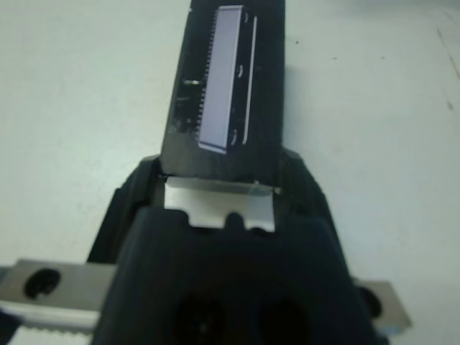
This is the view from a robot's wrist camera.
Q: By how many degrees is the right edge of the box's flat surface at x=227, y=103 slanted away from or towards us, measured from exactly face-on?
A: towards by 2 degrees
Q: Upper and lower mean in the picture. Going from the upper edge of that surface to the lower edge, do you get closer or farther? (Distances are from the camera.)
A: closer
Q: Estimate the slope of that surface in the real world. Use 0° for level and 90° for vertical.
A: 6 degrees
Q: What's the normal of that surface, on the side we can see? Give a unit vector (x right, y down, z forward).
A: (-0.02, -0.22, -0.98)
